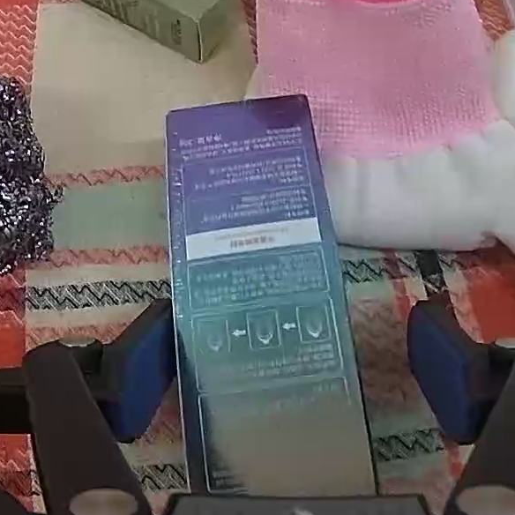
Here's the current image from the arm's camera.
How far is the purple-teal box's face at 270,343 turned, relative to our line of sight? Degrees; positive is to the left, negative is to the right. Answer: 4
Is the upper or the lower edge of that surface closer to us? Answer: lower
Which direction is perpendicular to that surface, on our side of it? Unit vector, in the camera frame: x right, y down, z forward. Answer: (-0.08, -0.37, -0.93)
